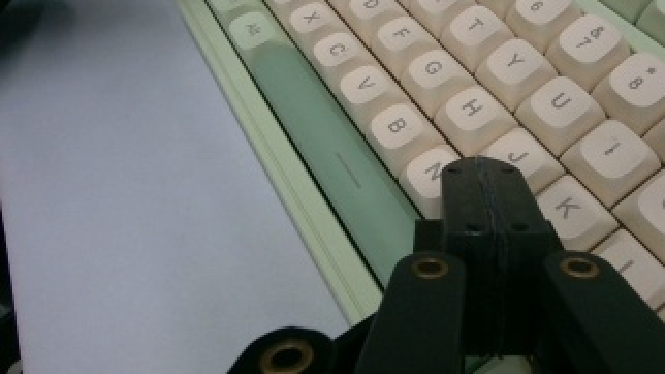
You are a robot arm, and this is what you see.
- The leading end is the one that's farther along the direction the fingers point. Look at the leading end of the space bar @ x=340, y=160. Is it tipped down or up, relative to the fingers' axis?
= up
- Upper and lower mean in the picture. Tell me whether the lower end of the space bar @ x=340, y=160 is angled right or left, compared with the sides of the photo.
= right
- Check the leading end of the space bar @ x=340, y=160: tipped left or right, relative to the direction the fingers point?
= left
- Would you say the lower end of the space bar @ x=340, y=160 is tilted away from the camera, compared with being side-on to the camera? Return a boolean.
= false
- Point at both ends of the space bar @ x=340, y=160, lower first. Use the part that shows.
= x=410, y=266 and x=265, y=47
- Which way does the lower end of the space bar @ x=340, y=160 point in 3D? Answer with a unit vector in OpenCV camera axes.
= x=0.44, y=0.71, z=-0.55
